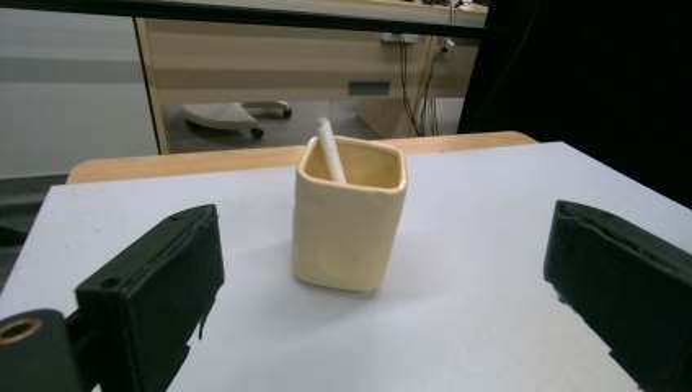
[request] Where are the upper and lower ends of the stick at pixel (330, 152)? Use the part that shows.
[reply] (321, 118) and (340, 185)
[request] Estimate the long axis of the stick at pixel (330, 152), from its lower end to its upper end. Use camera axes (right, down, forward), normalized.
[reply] x=-0.27, y=-0.96, z=-0.01
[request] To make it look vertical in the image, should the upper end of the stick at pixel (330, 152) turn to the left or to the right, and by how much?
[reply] turn it to the right by 16°
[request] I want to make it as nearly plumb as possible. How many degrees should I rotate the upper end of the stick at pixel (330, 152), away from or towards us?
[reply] turn it towards us by 34°
